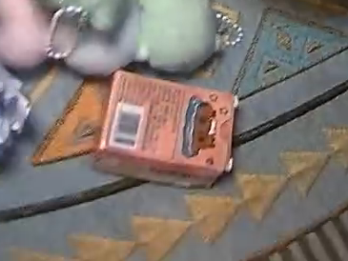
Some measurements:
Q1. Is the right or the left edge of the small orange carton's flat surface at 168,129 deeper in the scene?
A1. The right edge.

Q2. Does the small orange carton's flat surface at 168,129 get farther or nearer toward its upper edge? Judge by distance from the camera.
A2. Farther.

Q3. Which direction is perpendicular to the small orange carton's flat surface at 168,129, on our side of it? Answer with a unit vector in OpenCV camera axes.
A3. (0.29, -0.22, -0.93)

